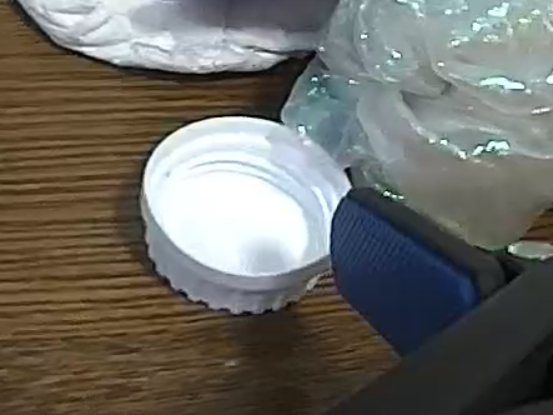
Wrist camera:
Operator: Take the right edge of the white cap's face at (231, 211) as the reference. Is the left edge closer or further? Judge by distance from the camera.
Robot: closer
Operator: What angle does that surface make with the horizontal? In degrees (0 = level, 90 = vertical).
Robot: 8 degrees
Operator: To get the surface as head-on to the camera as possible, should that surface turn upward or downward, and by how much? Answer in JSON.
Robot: {"turn": "down", "degrees": 36}
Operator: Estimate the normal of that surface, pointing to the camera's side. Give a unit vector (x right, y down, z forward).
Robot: (0.29, -0.57, -0.77)
